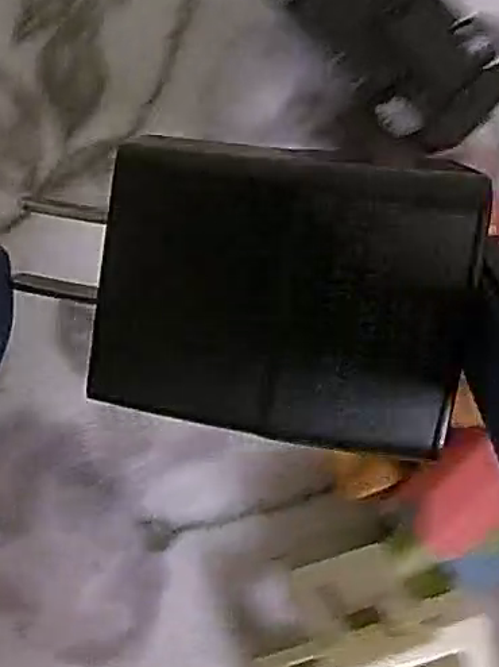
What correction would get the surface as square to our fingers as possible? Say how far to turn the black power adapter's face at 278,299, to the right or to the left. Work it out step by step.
Normal (right, down, forward): (-0.12, 0.24, -0.96)
Fingers: (-0.04, -0.58, 0.81)
Result: Turn it 10 degrees to the right.
